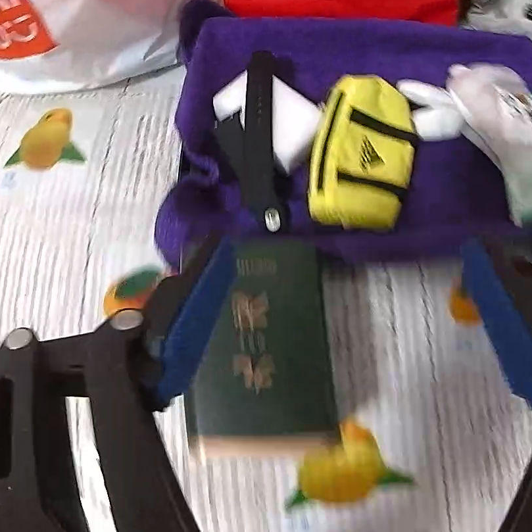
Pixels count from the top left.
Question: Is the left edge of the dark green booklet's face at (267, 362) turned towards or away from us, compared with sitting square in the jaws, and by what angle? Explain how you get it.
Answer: Normal (right, down, forward): [-0.04, -0.25, -0.97]
Line between the fingertips: [0.98, 0.04, -0.19]
Result: towards by 8°

